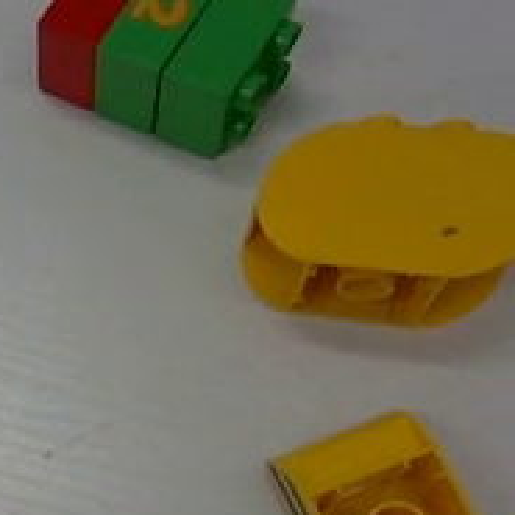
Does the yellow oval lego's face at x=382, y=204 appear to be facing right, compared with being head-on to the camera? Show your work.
Normal (right, down, forward): (0.11, -0.44, -0.89)
Result: Yep

